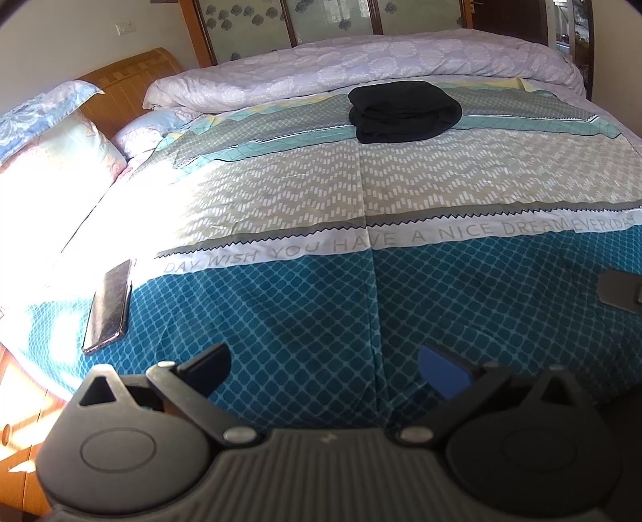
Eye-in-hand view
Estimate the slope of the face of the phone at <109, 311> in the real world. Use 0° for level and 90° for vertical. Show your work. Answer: Normal (right, down, forward): x=-0.22, y=-0.71, z=-0.67
Up: x=-0.20, y=-0.71, z=-0.67
Result: 1°
